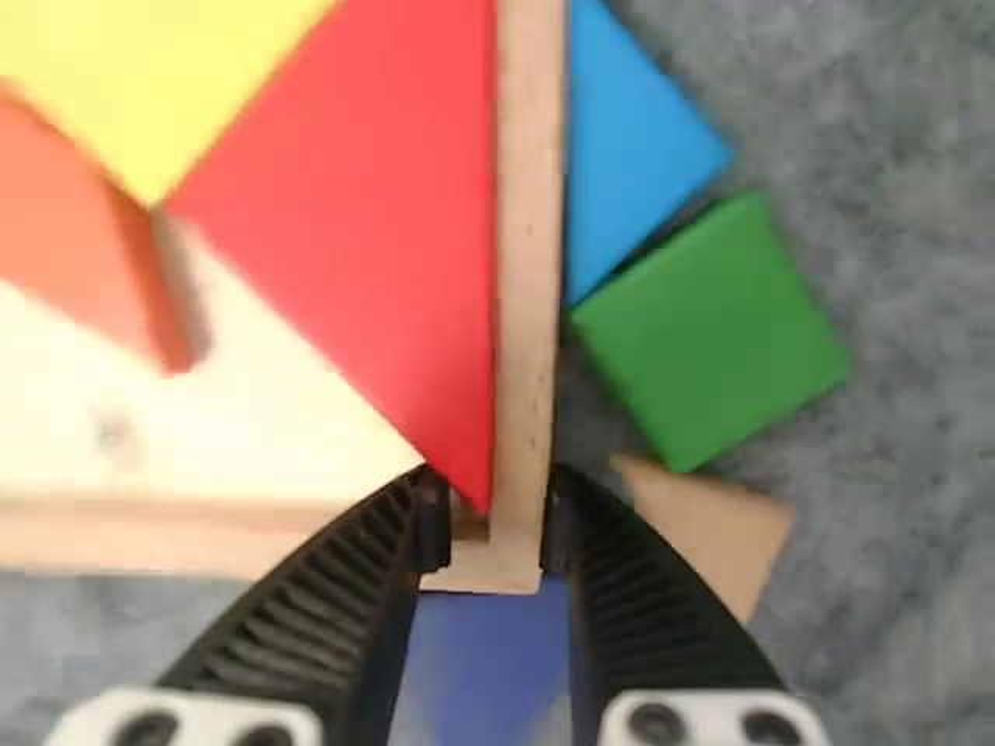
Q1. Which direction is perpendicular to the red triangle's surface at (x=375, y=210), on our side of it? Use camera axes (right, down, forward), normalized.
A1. x=-0.03, y=0.27, z=-0.96

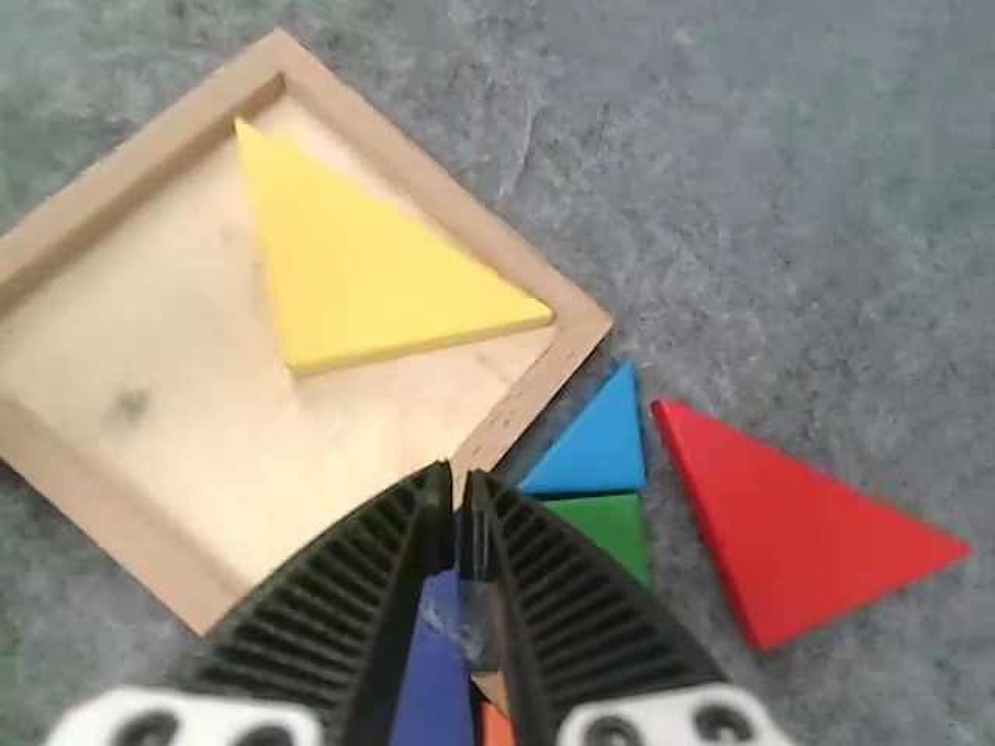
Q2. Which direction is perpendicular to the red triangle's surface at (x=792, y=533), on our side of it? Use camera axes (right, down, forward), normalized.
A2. x=0.17, y=-0.26, z=-0.95

